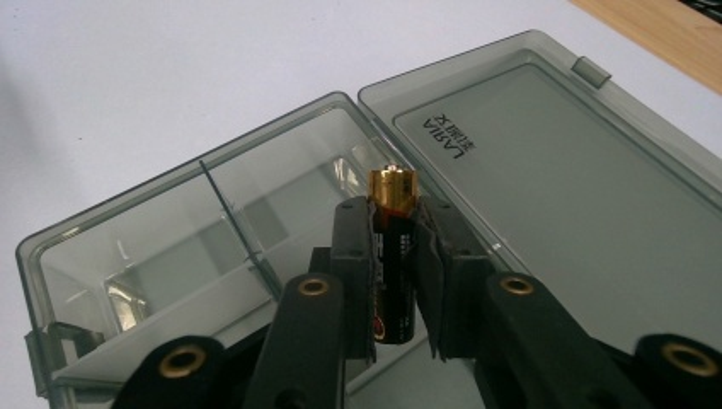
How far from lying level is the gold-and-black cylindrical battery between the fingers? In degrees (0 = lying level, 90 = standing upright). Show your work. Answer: Ends: upper (390, 166); lower (398, 343)
Axis, lower to upper (right, down, forward): [-0.04, -1.00, 0.09]
Up: [-0.01, -0.47, -0.88]
Result: 23 deg
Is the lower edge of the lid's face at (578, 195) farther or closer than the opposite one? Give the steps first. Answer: Normal (right, down, forward): [0.01, -0.46, -0.89]
Result: Closer
